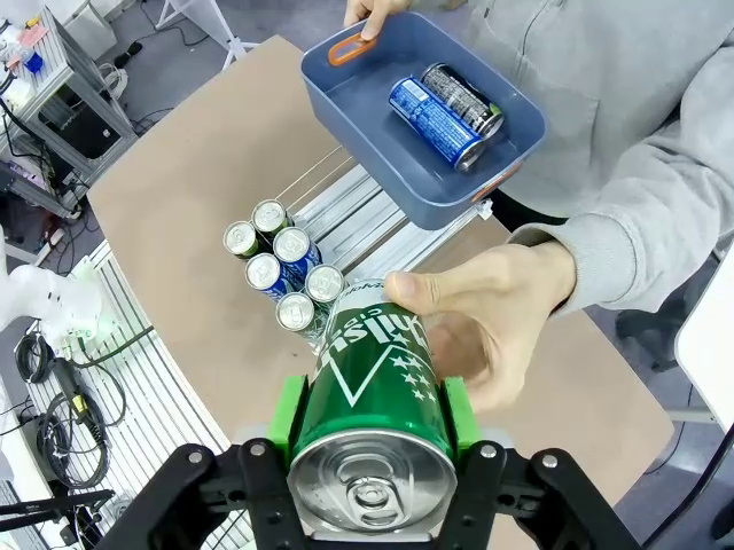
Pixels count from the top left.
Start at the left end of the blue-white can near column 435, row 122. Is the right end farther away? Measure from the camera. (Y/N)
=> N
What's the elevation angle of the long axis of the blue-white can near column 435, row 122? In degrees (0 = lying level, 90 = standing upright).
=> 1°
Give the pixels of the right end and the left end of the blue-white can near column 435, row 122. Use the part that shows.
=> column 475, row 161 and column 394, row 86
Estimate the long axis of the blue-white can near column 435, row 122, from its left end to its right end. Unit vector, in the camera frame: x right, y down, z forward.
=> [0.62, 0.75, -0.24]
